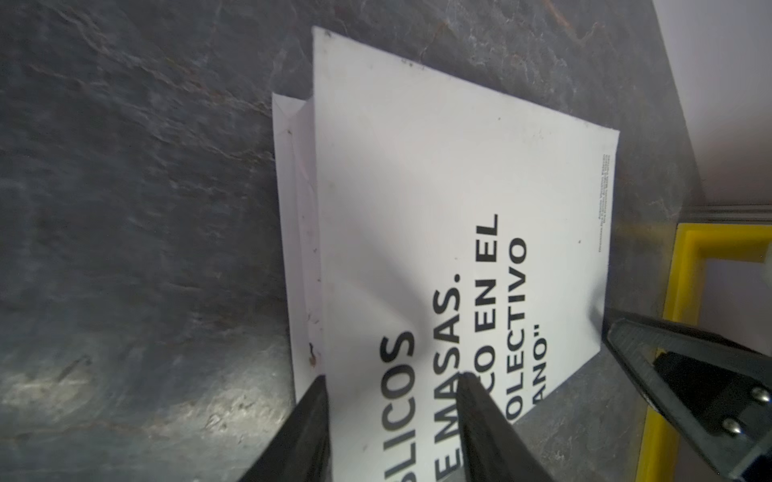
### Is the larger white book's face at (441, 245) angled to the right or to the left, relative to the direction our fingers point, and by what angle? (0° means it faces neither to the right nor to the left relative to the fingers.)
35° to the right

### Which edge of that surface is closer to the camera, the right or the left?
the left edge

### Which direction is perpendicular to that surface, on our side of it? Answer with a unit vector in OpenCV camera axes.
(0.54, 0.06, -0.84)

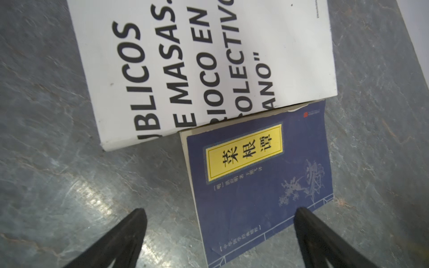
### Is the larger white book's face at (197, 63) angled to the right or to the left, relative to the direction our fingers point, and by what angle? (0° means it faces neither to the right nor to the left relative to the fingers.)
21° to the right

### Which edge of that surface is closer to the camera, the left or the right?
the left edge

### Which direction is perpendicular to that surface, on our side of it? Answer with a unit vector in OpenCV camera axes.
(0.32, 0.03, -0.95)

